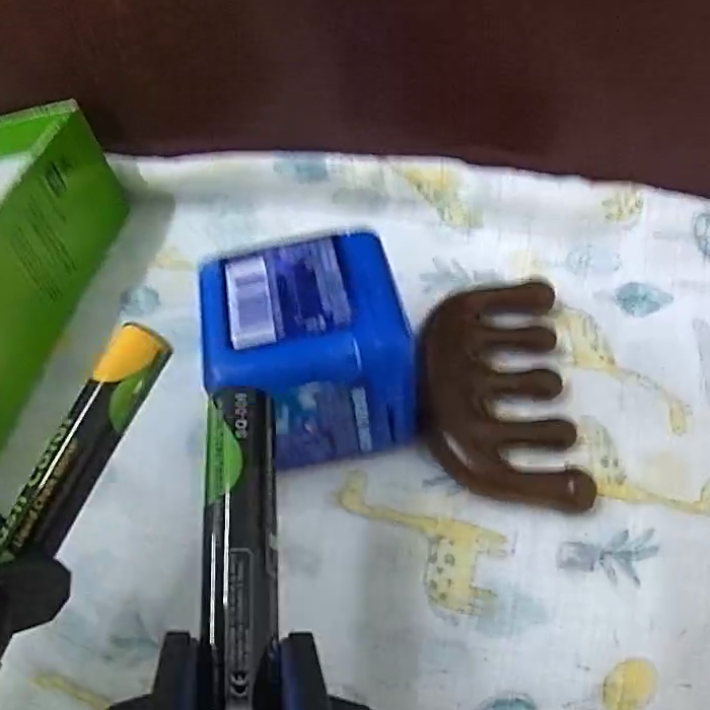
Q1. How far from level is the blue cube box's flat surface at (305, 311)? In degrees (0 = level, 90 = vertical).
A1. 5 degrees.

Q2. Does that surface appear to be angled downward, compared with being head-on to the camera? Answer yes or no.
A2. No.

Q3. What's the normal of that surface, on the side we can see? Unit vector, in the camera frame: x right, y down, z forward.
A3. x=-0.01, y=-0.60, z=-0.80

